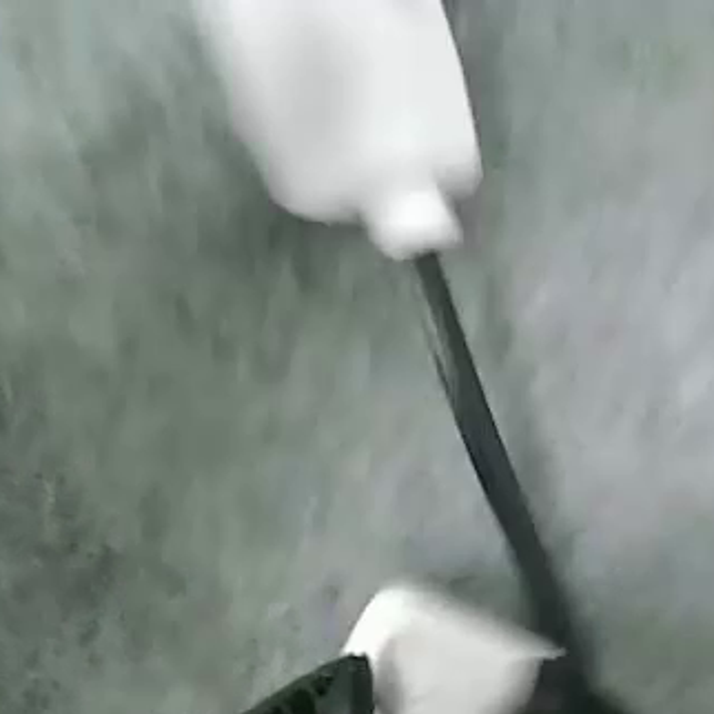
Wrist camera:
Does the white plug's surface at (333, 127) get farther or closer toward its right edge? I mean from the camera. closer
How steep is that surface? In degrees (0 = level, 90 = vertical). 8 deg
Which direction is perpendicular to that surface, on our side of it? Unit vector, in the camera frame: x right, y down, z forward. (-0.15, 0.00, -0.99)
